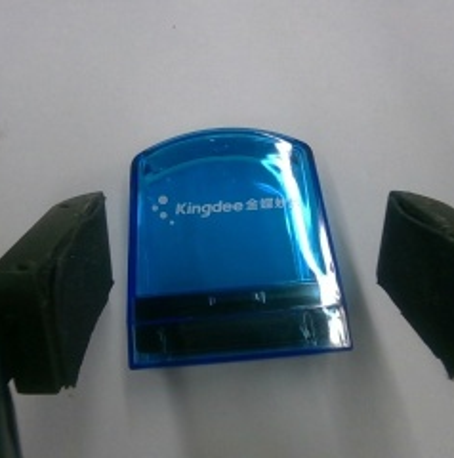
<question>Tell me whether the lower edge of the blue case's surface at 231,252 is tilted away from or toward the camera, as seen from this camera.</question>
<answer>toward the camera</answer>
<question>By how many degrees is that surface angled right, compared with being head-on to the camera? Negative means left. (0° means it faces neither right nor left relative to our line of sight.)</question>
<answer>1</answer>
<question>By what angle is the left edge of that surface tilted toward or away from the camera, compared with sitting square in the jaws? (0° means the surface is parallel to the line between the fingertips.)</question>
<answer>2° away from the camera</answer>
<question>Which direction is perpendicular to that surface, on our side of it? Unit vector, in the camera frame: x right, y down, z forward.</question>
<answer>[0.00, -0.30, -0.95]</answer>
